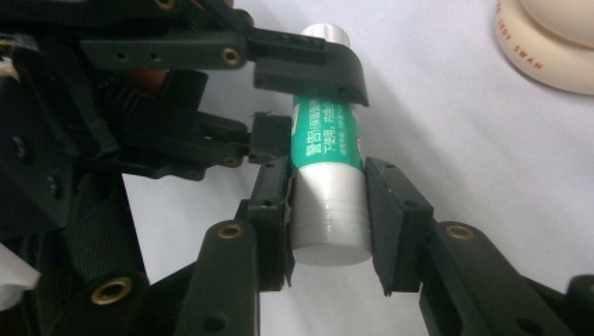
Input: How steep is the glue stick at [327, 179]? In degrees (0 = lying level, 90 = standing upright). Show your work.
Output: Ends: lower [332, 265]; upper [322, 94]
Axis, upper to lower (right, down, forward): x=0.02, y=0.90, z=-0.43
Up: x=-0.30, y=-0.34, z=-0.89
Result: 4°
